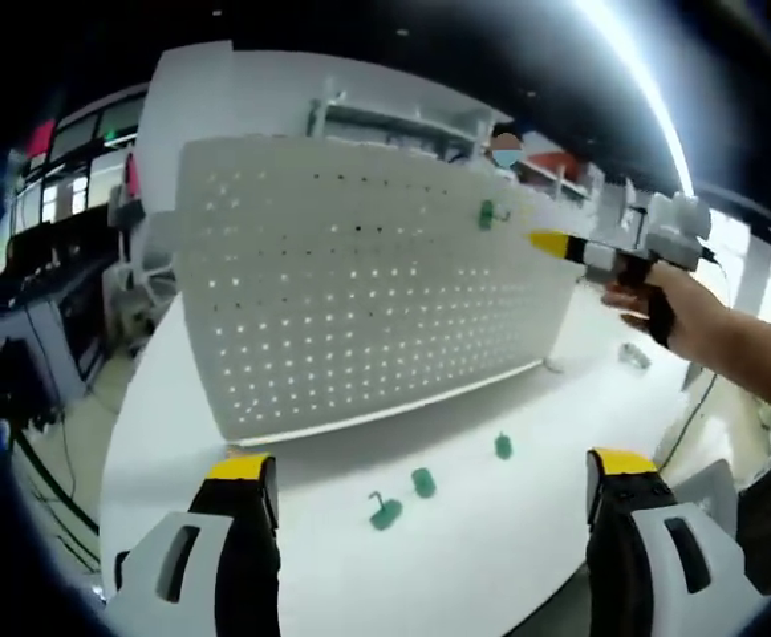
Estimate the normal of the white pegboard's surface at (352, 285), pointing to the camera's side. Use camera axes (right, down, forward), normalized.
[0.42, 0.42, -0.80]
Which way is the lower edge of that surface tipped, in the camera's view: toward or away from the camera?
Away.
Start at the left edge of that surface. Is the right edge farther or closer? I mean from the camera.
Farther.
